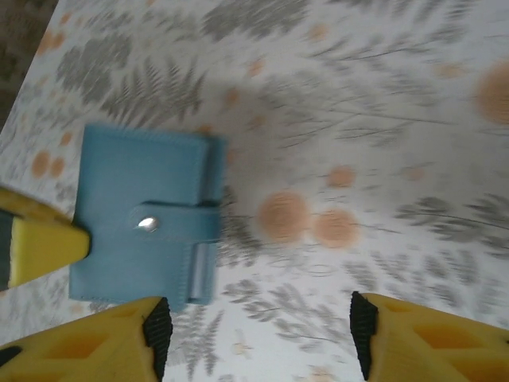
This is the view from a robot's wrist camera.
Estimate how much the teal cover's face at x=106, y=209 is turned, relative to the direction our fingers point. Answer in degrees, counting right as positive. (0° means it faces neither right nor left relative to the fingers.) -2
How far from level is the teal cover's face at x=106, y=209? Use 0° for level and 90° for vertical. 31°
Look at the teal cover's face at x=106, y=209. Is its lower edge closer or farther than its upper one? farther
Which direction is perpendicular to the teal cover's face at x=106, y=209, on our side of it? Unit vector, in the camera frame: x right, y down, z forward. x=-0.03, y=0.08, z=-1.00
